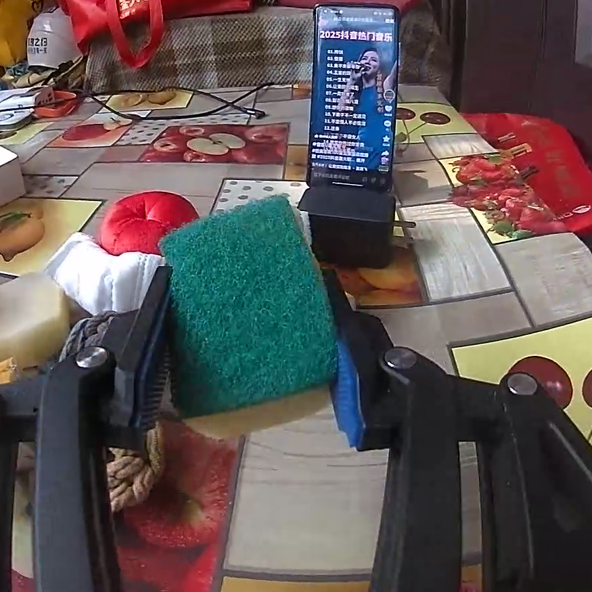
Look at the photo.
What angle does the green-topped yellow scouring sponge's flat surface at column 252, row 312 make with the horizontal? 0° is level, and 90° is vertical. 26 deg
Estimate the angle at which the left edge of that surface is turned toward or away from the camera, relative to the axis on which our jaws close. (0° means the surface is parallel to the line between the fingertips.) 11 deg away from the camera
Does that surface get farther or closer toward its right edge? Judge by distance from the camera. closer
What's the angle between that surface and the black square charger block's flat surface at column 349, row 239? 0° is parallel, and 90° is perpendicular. 59 deg
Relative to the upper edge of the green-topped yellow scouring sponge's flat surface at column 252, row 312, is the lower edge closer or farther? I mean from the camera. closer
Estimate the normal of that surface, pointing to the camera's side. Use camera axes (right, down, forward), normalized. (-0.09, -0.37, -0.92)
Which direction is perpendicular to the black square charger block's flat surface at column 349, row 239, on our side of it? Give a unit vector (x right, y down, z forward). (-0.22, 0.59, -0.78)
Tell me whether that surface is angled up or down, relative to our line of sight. down
